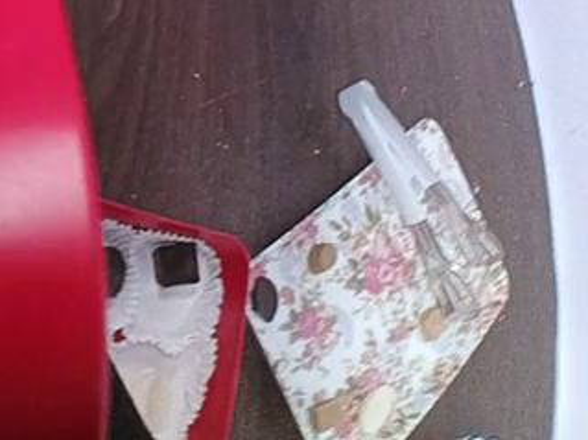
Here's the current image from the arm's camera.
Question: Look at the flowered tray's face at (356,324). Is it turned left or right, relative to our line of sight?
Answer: right

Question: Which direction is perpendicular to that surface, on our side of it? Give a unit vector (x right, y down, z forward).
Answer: x=0.64, y=-0.19, z=-0.75

